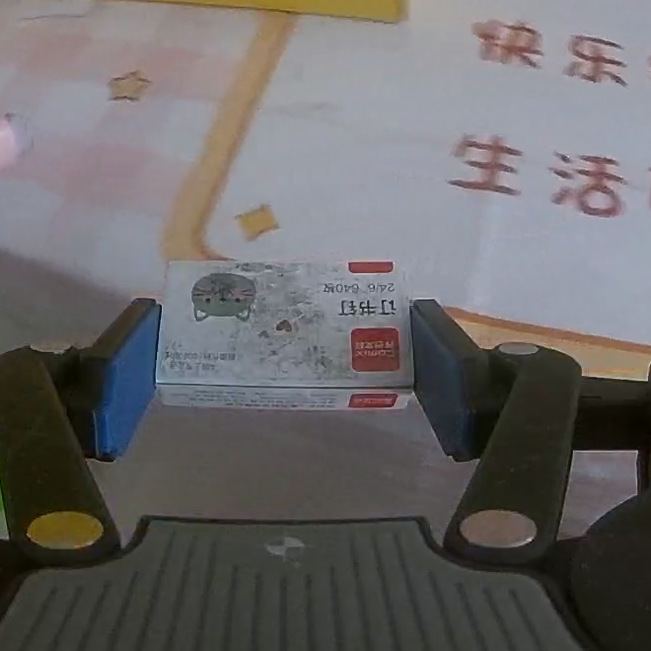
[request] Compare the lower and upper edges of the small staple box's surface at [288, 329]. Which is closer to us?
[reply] the lower edge
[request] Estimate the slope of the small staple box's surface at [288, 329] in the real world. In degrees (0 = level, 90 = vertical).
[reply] 3°
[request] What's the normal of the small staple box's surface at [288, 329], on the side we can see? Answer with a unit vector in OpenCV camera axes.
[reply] [0.02, -0.43, -0.90]
